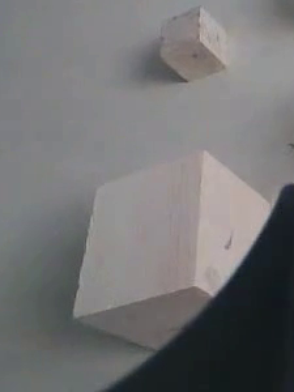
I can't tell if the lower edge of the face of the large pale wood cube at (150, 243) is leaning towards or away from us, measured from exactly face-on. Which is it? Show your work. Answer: Normal (right, down, forward): (-0.64, -0.42, -0.65)
Result: Towards us
